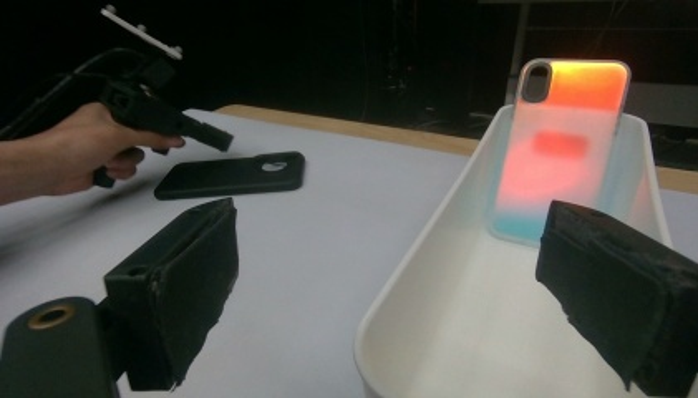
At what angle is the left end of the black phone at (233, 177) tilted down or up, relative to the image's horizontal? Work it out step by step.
Ends: left (152, 184); right (305, 171)
Result: down by 5°
